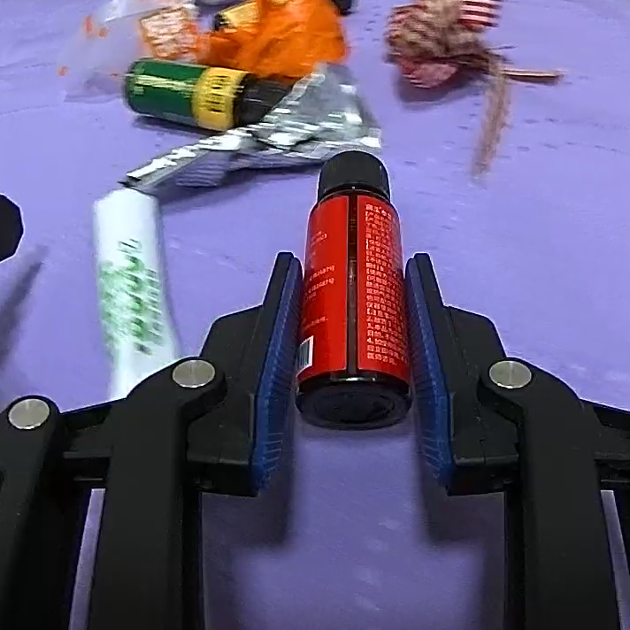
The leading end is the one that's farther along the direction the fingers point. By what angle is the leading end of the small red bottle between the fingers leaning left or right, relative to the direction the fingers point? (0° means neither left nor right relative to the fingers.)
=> 0 degrees
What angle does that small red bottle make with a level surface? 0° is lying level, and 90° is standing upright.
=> 0 degrees
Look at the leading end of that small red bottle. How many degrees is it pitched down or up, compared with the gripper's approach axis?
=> up by 23 degrees
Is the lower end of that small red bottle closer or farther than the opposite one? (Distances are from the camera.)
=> closer
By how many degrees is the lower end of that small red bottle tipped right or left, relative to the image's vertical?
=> 0 degrees
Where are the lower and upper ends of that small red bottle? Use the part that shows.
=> (353, 430) and (353, 153)
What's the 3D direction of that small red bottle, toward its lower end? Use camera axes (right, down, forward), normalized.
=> [-0.05, 0.83, -0.56]
